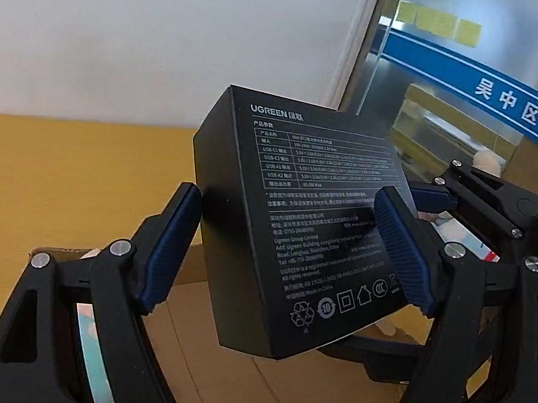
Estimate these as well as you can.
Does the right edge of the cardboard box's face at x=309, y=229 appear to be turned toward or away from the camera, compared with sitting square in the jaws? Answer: Away
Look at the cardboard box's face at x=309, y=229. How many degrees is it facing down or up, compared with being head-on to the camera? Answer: Up by 11°
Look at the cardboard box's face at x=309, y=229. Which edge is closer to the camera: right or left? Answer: Left
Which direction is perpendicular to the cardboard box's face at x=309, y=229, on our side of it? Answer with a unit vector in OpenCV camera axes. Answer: (0.48, -0.23, -0.85)
